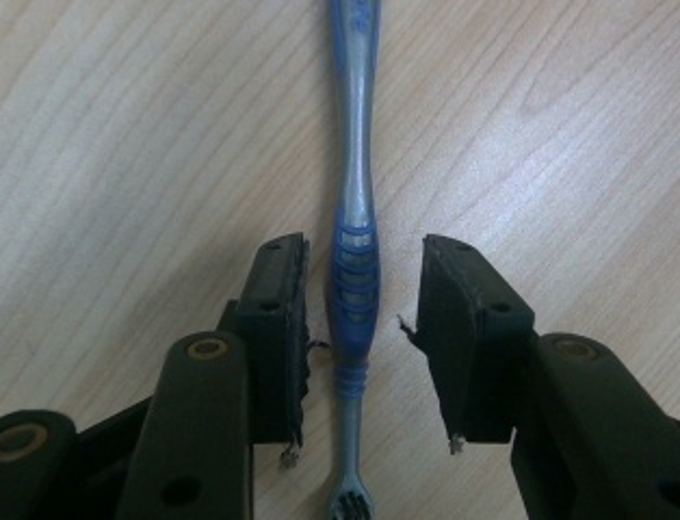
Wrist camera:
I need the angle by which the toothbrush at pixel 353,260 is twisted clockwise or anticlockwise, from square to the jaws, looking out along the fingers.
Clockwise by 1 degree
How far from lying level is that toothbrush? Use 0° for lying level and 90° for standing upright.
1 degree
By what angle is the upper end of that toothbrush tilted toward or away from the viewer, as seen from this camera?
Toward by 6 degrees
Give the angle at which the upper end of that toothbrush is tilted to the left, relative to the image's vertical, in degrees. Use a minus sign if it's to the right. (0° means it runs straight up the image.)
-1
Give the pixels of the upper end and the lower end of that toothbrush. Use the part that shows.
358,0 and 346,519
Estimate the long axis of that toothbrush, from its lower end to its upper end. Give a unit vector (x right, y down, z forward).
(0.02, -1.00, -0.08)
